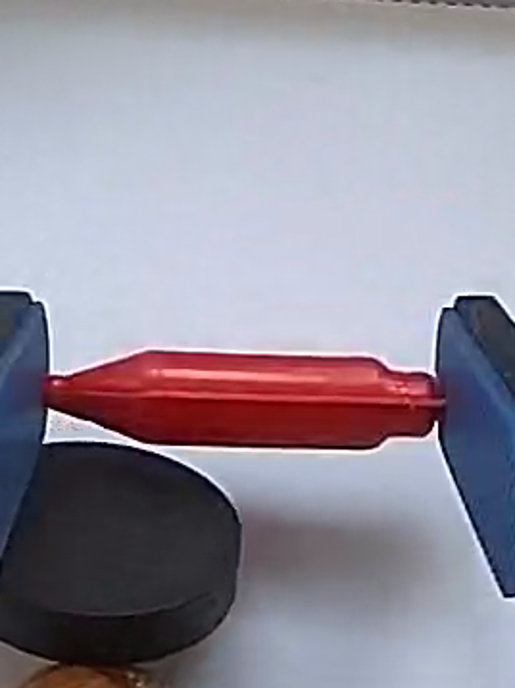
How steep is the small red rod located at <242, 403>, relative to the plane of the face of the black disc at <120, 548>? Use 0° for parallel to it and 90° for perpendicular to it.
10°

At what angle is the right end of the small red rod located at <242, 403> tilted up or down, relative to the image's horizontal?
down by 2°

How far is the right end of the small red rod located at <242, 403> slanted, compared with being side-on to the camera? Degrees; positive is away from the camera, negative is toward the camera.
-5

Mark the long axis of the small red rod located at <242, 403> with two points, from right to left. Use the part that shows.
<441, 405> and <44, 394>

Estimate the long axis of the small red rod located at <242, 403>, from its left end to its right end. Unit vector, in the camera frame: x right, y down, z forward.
x=1.00, y=0.02, z=-0.08

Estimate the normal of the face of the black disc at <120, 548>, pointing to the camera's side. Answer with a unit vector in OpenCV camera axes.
x=0.15, y=-0.79, z=-0.59

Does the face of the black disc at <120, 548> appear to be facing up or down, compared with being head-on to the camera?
up

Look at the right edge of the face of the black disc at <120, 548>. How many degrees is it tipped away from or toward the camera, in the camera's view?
away by 8°

